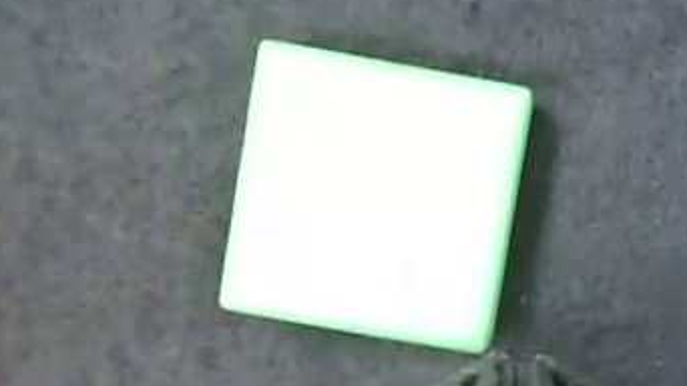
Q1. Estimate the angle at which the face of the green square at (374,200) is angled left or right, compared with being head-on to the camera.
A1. left by 13°

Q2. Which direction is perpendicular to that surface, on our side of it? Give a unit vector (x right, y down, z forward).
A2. [-0.25, -0.03, -0.97]

